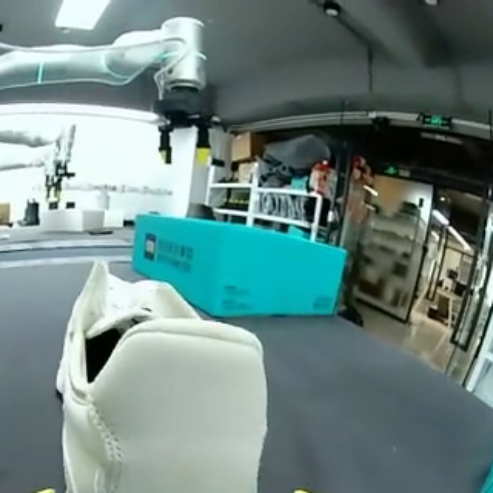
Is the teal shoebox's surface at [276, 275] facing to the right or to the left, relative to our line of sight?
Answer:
Right.
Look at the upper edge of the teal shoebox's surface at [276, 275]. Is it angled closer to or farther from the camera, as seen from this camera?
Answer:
Closer.
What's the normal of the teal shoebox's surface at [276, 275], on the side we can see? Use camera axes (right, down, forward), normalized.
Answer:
(0.61, 0.17, -0.77)
